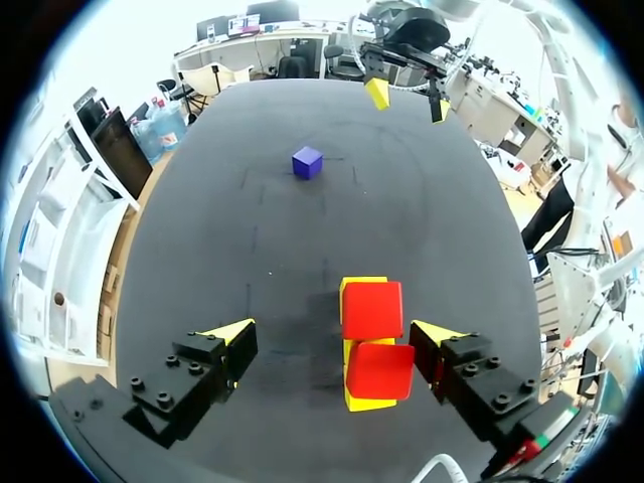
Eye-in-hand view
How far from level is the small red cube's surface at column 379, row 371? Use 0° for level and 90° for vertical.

3 degrees

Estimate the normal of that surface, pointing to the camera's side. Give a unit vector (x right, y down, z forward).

x=0.00, y=-0.43, z=-0.90

